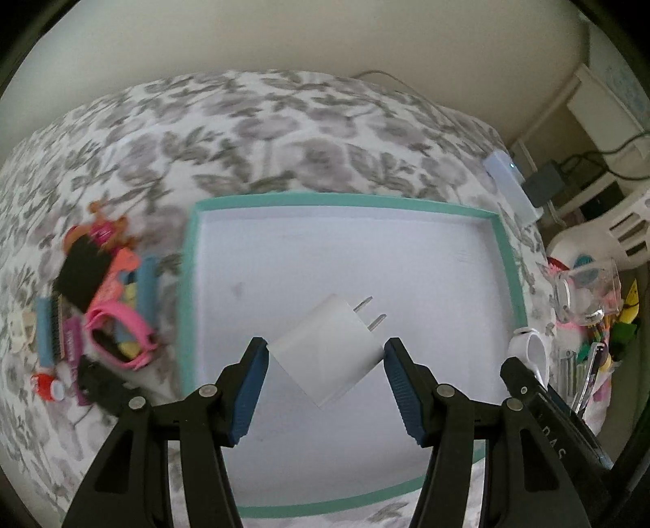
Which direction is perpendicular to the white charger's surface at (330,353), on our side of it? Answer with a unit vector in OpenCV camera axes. x=0.15, y=-0.20, z=-0.97
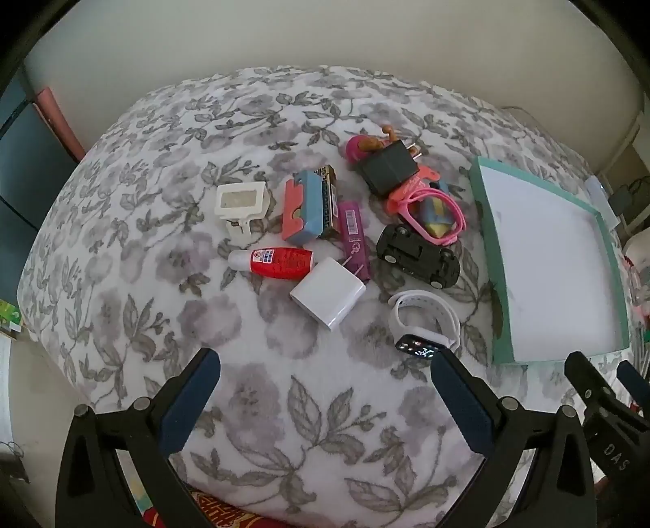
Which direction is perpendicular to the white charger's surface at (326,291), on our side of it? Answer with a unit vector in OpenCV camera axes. x=-0.07, y=-0.43, z=-0.90
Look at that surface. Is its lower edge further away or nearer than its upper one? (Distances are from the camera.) nearer
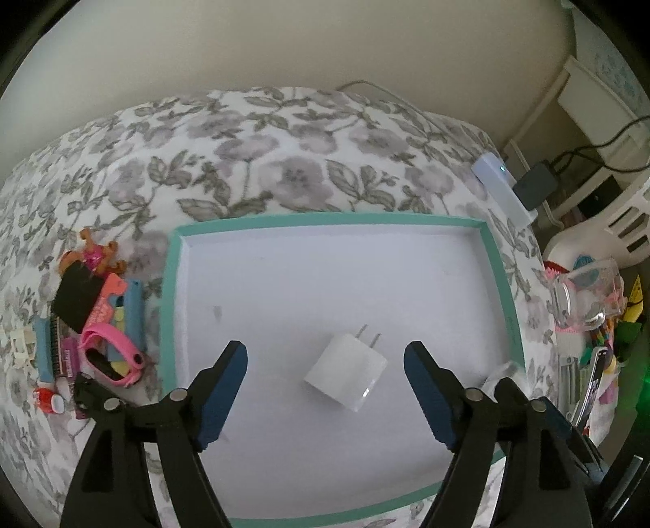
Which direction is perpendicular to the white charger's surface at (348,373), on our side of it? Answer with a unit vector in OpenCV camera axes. x=0.15, y=-0.39, z=-0.91
